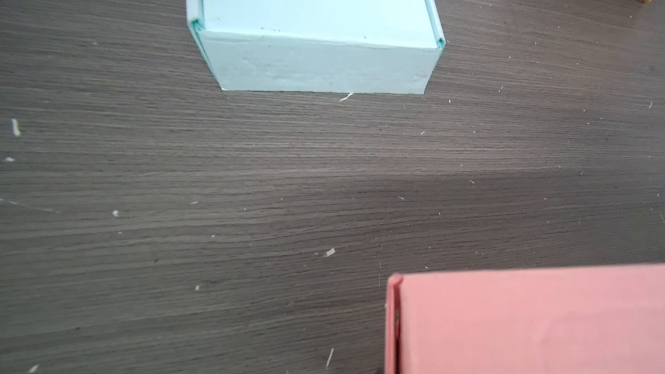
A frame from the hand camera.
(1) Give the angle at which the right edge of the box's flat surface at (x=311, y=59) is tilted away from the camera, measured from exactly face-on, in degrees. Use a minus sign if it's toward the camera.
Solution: 5
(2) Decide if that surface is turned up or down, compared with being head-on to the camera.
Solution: Down
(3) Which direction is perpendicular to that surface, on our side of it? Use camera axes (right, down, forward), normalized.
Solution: (0.13, 0.89, -0.44)
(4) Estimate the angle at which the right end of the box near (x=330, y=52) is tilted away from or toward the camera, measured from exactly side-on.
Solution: Away by 7°
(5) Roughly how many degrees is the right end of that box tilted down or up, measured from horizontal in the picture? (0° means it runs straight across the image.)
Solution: Down by 1°
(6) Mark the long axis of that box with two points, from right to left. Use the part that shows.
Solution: (x=444, y=53) and (x=196, y=51)
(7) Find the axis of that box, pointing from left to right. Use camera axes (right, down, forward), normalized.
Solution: (0.99, -0.13, 0.06)
